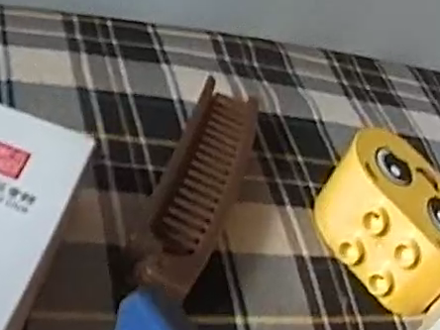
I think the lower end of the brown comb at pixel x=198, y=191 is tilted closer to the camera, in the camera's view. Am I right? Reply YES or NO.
YES
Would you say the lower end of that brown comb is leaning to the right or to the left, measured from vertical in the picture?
Left
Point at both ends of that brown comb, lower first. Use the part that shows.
x=153, y=291 and x=236, y=88
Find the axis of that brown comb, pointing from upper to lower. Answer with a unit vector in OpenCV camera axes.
x=-0.22, y=0.58, z=-0.78
